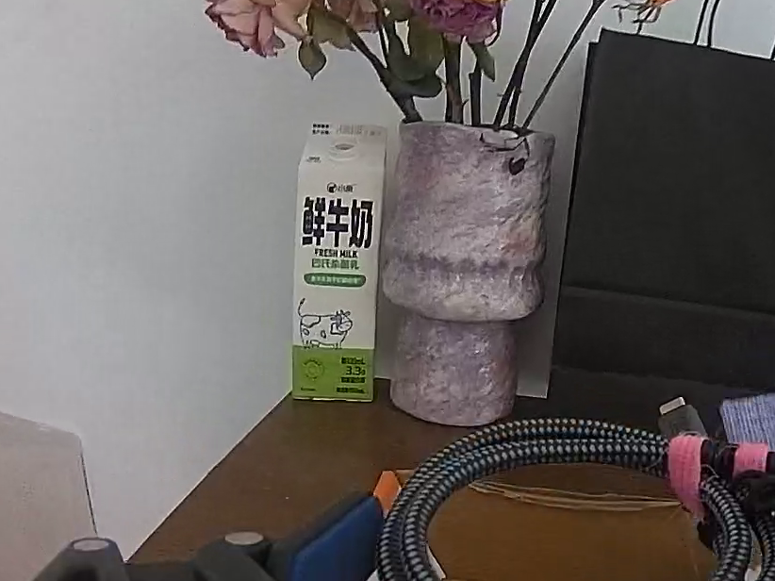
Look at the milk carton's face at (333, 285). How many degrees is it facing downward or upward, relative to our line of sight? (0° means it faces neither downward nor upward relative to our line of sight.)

12 deg down

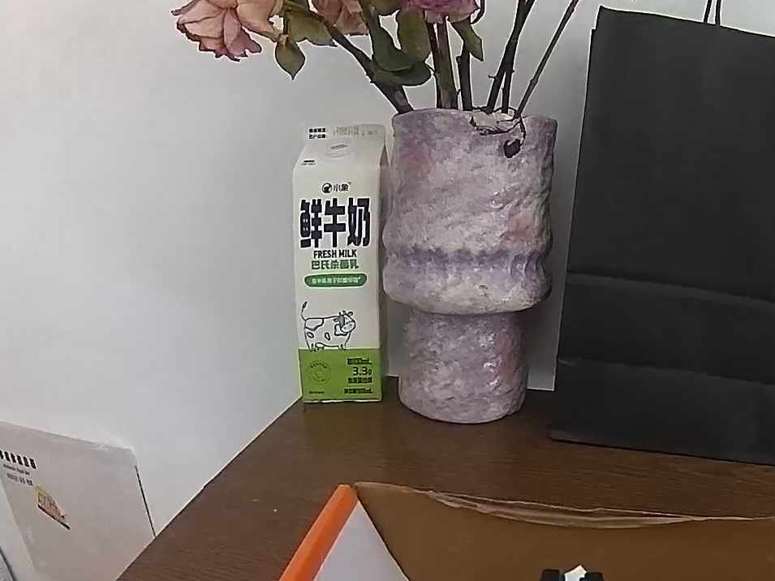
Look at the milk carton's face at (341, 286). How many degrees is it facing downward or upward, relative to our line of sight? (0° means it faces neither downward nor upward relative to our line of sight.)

11 deg down

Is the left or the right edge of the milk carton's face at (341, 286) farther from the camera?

left

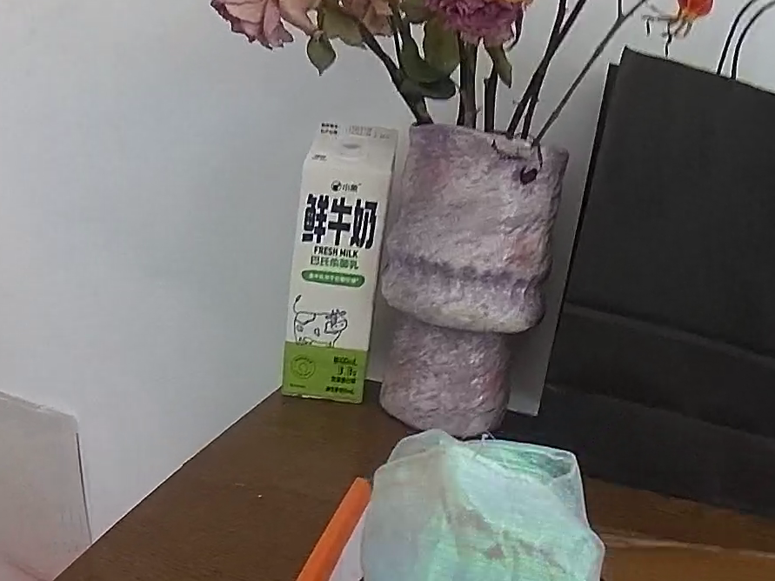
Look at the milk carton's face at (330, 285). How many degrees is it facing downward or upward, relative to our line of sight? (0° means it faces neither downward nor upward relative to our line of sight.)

11 deg down

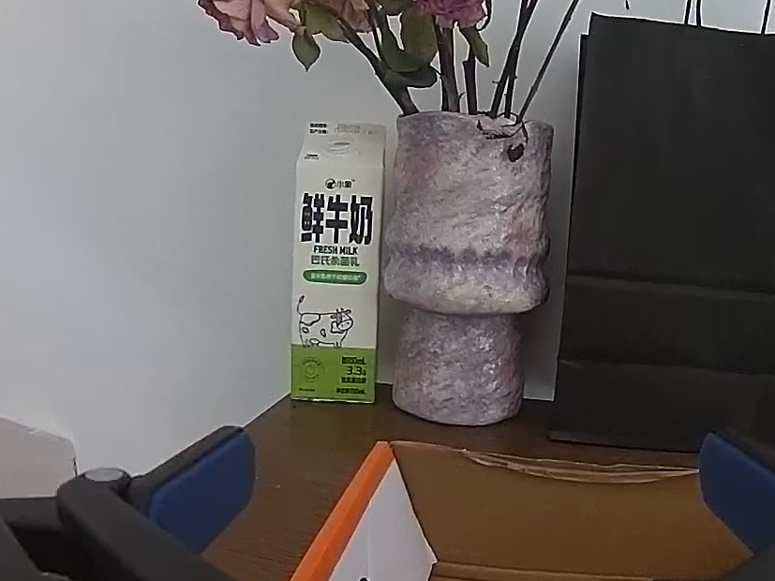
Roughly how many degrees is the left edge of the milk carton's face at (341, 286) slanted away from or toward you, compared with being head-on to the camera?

6 deg away

